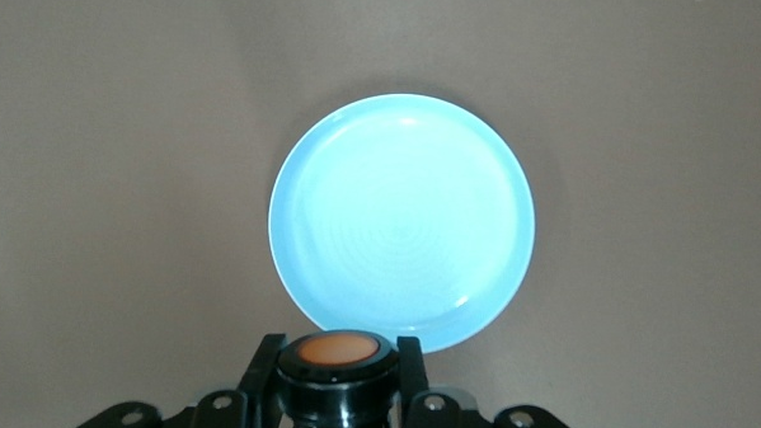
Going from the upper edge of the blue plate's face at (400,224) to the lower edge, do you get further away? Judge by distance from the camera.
Yes
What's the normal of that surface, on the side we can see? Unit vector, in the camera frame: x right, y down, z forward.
x=-0.02, y=0.17, z=-0.98
